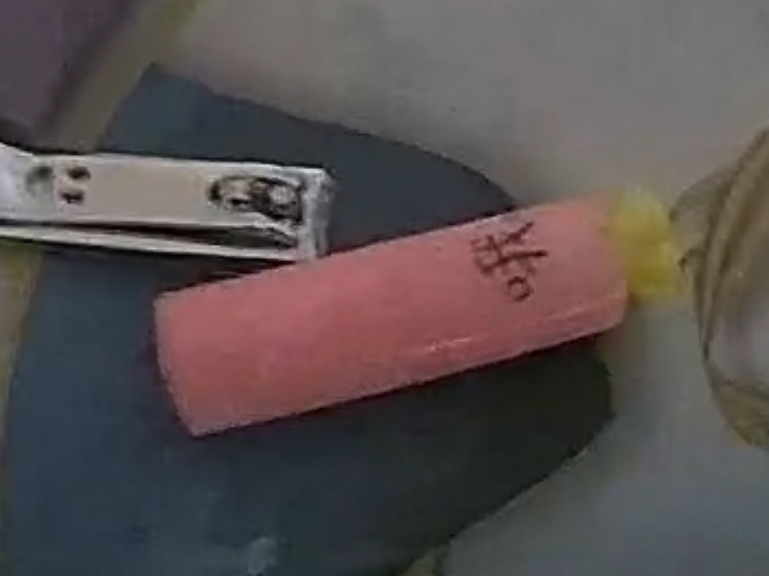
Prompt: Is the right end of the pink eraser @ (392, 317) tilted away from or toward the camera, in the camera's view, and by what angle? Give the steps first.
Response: Ends: right (621, 253); left (161, 376)
Axis, left to right (right, down, forward): x=0.96, y=-0.26, z=0.13
Result: away by 8°

